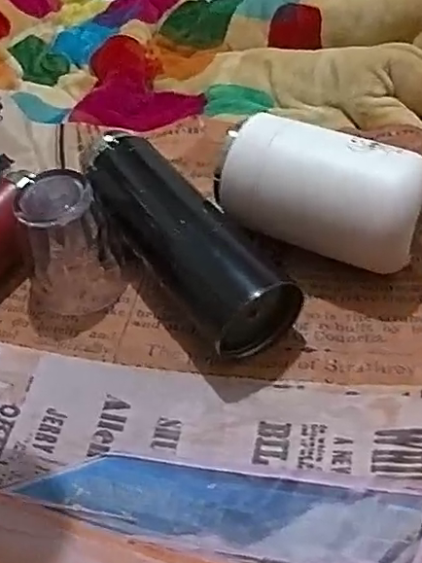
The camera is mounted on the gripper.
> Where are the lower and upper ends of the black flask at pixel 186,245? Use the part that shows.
275,343 and 100,143
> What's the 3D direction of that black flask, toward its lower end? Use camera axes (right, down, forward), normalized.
[0.54, 0.63, -0.55]
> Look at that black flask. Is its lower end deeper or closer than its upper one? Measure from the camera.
closer
